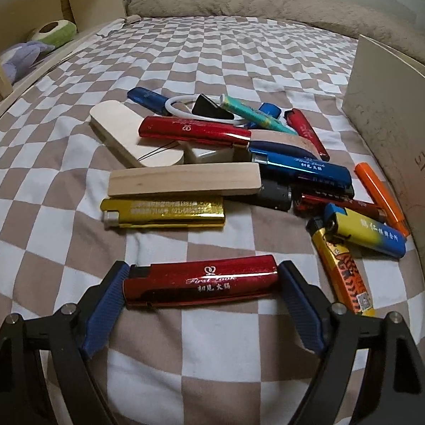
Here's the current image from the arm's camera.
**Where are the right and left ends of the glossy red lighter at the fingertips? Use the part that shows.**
(278, 272) and (122, 290)

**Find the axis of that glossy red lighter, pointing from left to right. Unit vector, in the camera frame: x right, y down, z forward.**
(0.99, -0.10, 0.12)

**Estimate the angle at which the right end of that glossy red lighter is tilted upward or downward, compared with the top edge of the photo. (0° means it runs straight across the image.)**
7 degrees up

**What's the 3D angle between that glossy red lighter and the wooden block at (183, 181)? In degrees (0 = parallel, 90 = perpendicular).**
8 degrees

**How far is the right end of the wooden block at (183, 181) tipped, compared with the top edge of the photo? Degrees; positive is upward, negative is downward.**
2

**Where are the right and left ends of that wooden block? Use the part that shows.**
(260, 179) and (106, 185)

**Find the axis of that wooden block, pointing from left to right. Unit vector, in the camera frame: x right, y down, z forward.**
(1.00, -0.03, 0.01)

